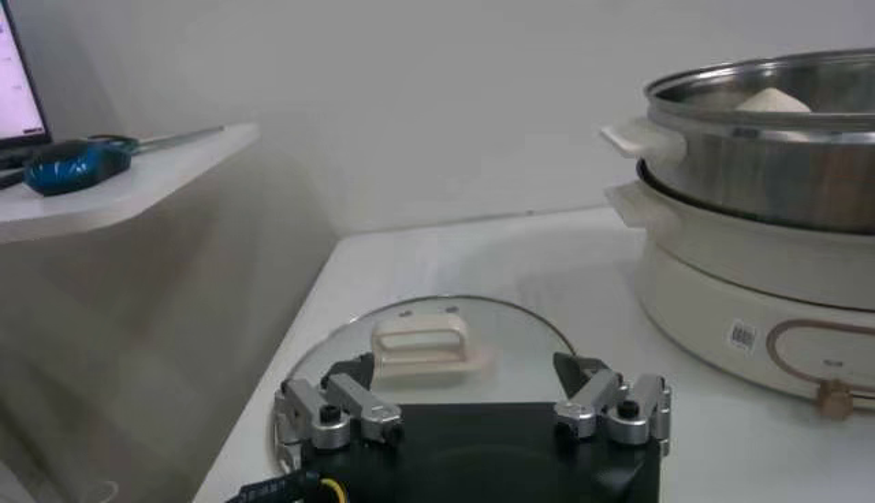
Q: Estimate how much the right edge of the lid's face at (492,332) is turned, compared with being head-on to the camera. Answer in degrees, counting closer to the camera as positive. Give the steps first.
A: Normal (right, down, forward): (-0.14, -0.87, -0.47)
Result: 7
